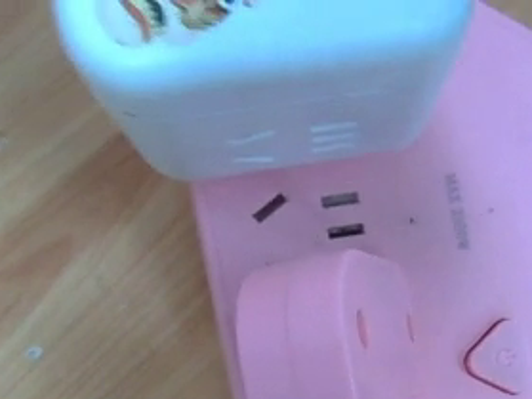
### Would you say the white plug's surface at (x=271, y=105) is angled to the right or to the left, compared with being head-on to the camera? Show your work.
Normal (right, down, forward): [0.18, 0.95, -0.25]
Result: to the right

